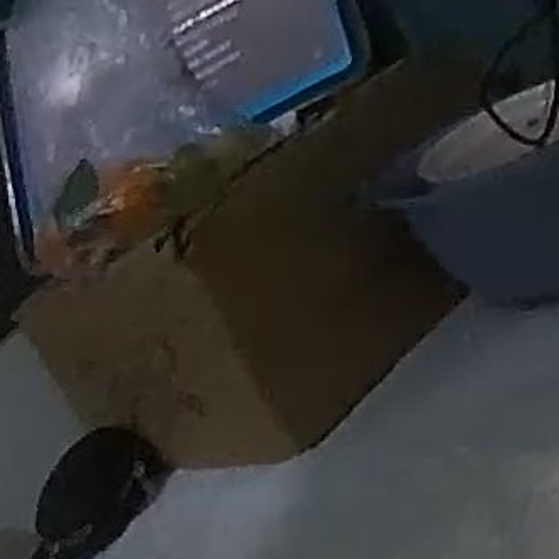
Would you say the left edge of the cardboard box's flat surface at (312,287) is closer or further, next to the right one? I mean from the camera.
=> closer
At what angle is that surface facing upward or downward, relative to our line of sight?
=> upward by 8°
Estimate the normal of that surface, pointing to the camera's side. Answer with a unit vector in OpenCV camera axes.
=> x=0.54, y=-0.12, z=-0.83
